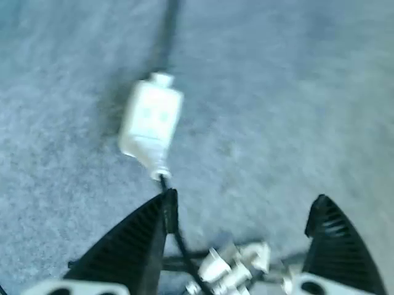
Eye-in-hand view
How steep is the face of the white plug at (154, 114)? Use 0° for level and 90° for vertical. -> 4 deg
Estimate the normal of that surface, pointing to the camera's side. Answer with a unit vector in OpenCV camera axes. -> x=0.22, y=0.25, z=-0.94
